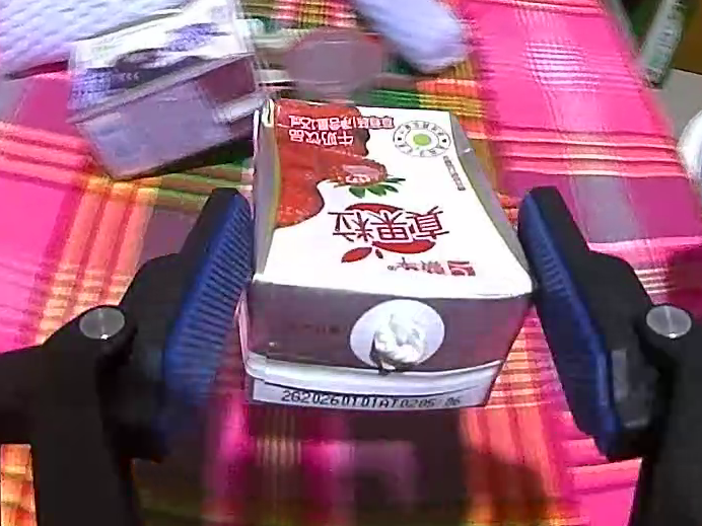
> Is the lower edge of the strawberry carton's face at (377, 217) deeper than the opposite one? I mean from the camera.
No.
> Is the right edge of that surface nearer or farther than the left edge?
Farther.
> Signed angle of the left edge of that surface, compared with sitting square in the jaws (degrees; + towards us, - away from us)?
5
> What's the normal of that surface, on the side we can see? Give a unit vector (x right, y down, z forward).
[0.07, -0.69, -0.72]
